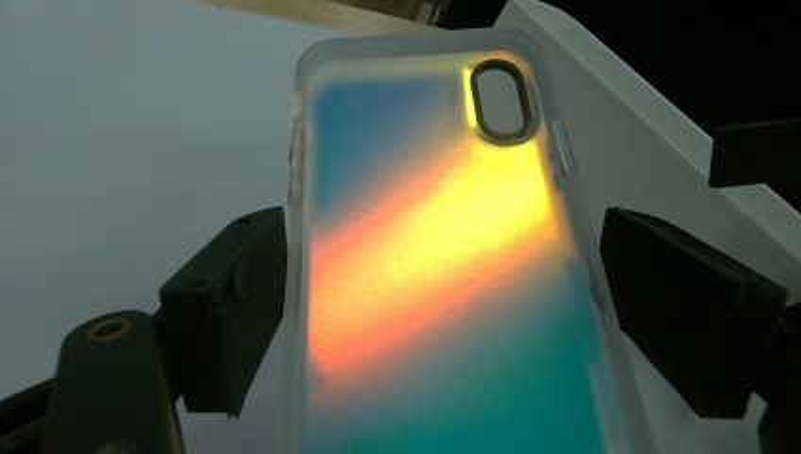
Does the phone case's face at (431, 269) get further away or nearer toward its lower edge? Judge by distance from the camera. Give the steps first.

Normal (right, down, forward): (-0.03, -0.45, -0.89)
Result: nearer

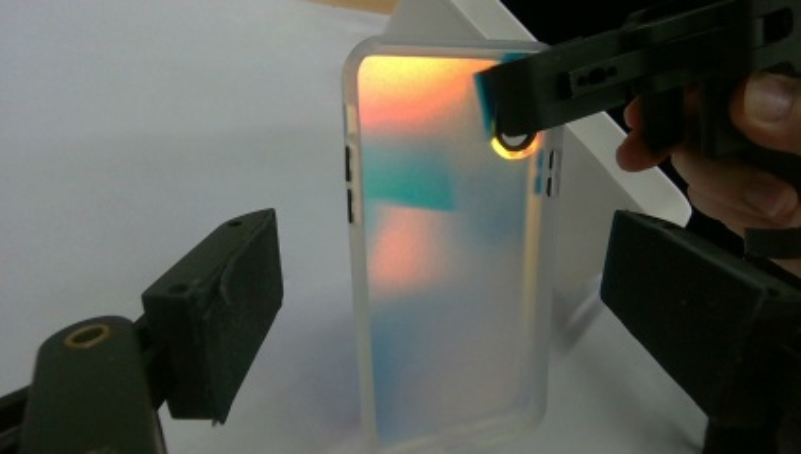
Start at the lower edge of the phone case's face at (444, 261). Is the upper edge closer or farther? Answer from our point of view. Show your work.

Normal (right, down, forward): (0.29, 0.20, -0.94)
Result: closer

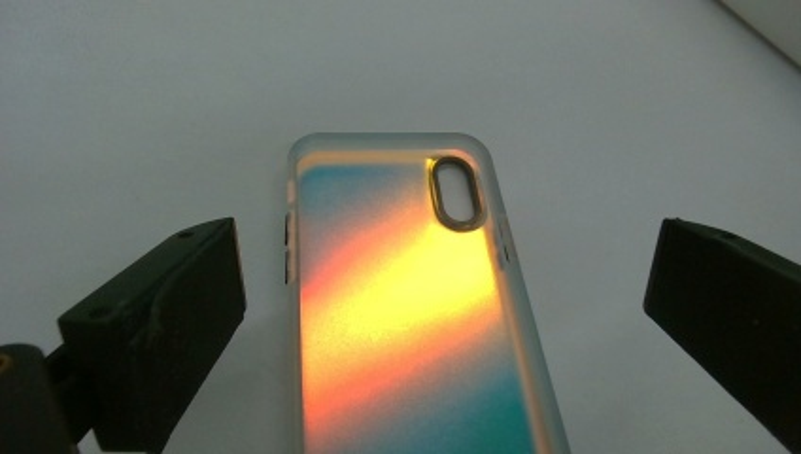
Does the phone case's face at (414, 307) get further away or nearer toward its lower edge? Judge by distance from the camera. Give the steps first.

Normal (right, down, forward): (0.16, -0.48, -0.86)
Result: nearer

